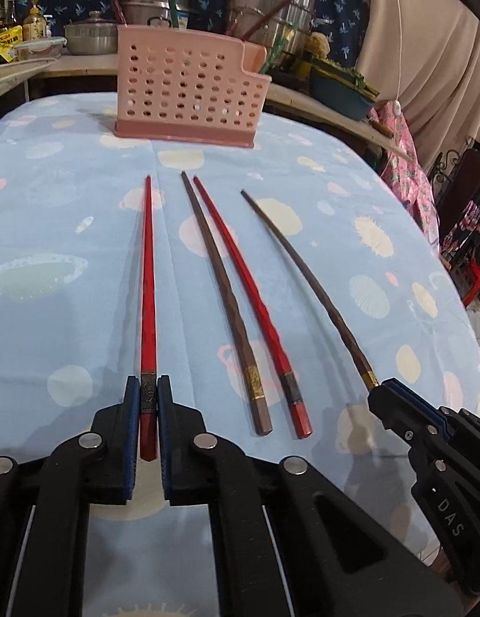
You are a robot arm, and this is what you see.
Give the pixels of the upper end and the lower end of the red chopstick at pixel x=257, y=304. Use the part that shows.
x=194, y=176 and x=305, y=437
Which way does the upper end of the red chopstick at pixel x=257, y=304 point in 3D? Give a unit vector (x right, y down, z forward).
x=-0.33, y=-0.83, z=0.45
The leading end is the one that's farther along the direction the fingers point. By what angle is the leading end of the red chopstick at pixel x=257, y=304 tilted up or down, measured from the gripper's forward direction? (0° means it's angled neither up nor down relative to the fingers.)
Up by 42°
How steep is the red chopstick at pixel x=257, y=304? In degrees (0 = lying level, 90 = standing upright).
0°
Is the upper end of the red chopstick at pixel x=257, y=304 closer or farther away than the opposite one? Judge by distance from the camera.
Farther away
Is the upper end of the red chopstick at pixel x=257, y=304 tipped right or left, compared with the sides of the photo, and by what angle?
Left by 23°
